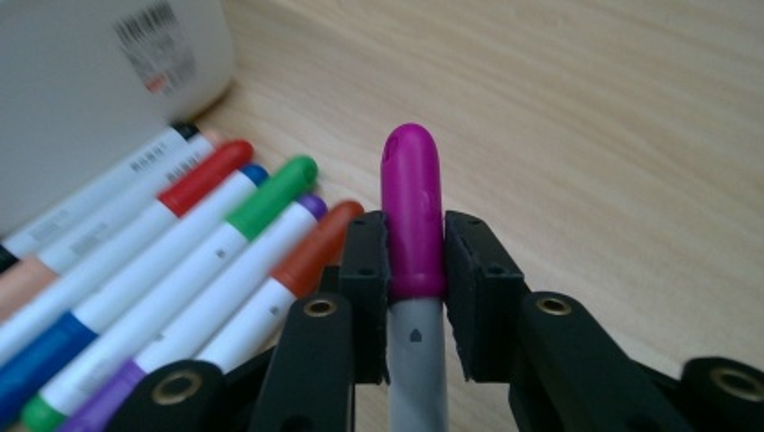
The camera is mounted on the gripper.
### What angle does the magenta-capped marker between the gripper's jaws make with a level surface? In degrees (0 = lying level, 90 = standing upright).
9 degrees.

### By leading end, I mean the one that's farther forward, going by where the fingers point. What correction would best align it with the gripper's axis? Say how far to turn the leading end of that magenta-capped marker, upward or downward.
Turn it 50 degrees downward.

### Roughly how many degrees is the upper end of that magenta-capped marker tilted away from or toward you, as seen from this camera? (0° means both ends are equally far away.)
24 degrees away from me.

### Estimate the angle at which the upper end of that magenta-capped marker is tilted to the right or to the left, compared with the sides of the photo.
3 degrees to the left.

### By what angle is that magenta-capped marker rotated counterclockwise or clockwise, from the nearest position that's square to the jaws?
2 degrees counterclockwise.

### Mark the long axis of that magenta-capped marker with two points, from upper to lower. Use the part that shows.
column 408, row 124 and column 419, row 298

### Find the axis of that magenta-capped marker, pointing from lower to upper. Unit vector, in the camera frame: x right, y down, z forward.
x=-0.02, y=-0.92, z=0.38

